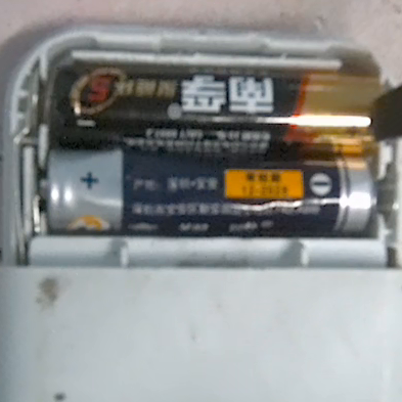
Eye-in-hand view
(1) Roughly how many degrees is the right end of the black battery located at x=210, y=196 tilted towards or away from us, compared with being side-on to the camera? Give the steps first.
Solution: Ends: right x=376, y=202; left x=44, y=191
Axis, left to right (right, down, forward): [0.99, 0.03, 0.10]
Result: 7 degrees away.
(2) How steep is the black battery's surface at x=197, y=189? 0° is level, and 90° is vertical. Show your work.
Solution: Normal (right, down, forward): [0.10, -0.09, -0.99]
Up: [0.12, -0.06, -0.99]
Result: 2 degrees.
